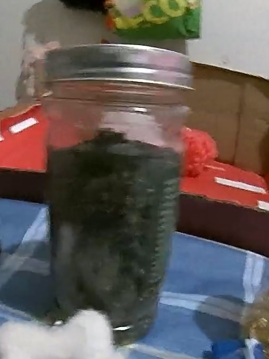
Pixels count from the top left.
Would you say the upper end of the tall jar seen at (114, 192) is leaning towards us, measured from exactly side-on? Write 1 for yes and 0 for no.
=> 1
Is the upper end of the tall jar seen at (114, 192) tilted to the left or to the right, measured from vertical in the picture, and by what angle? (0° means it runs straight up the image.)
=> right by 3 degrees
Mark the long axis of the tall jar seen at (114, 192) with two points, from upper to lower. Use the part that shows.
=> (120, 44) and (102, 341)
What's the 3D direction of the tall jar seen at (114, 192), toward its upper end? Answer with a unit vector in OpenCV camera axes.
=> (0.09, -0.95, -0.29)
